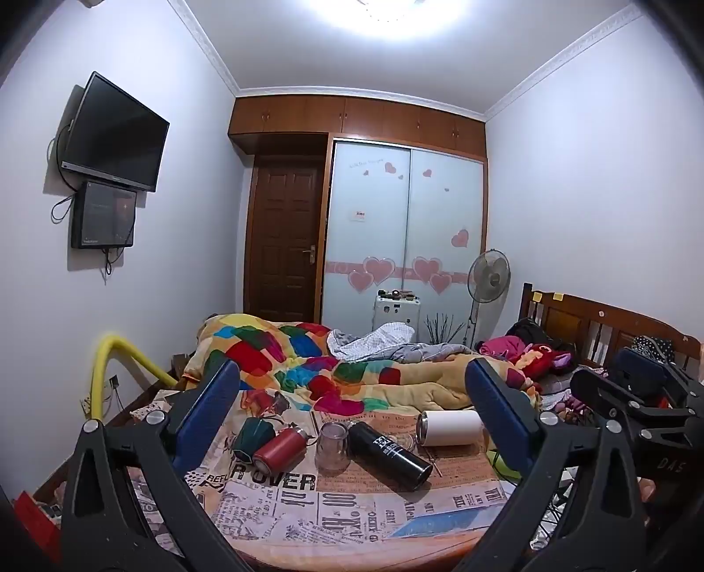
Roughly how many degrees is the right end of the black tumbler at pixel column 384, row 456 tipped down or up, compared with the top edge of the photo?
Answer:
down by 36°
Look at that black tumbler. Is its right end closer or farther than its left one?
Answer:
closer
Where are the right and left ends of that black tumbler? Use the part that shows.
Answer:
column 424, row 483 and column 346, row 426
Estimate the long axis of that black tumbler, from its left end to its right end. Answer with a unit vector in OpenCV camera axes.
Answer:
[0.63, 0.19, -0.75]
